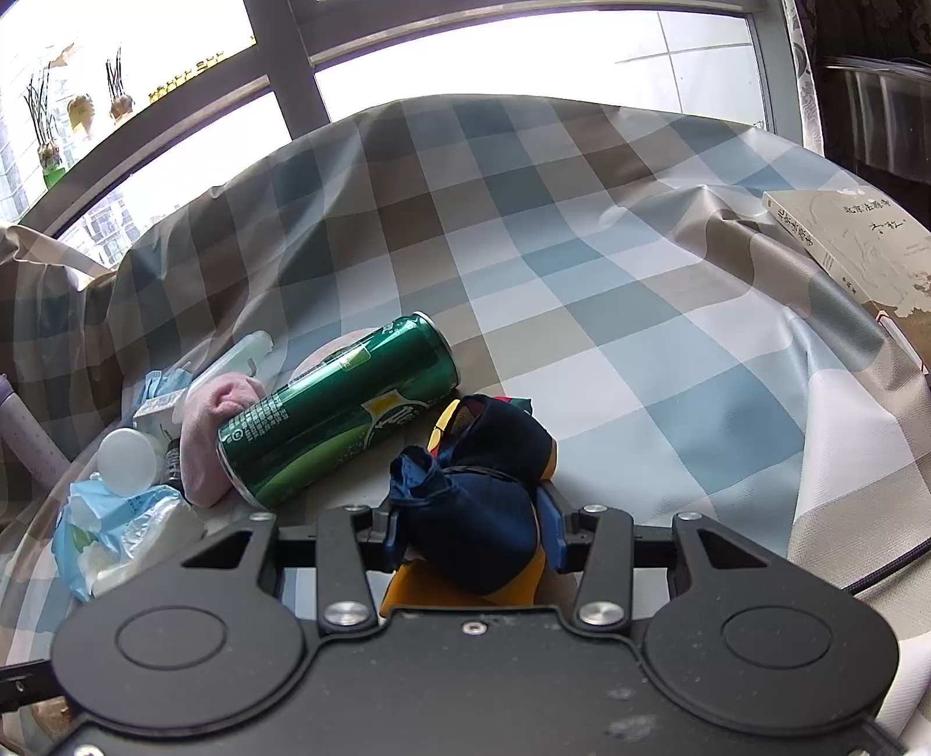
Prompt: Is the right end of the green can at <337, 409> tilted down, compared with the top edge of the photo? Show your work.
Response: Ends: right <446, 341>; left <231, 479>
Result: No.

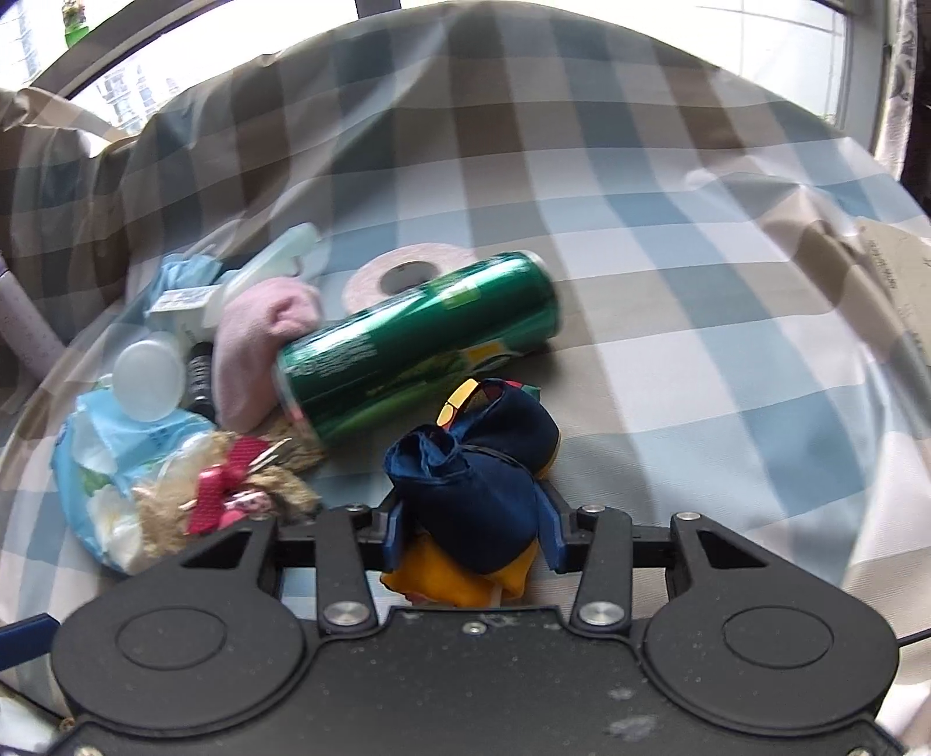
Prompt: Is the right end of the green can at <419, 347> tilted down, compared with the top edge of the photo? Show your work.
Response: Ends: right <555, 289>; left <285, 409>
Result: No.

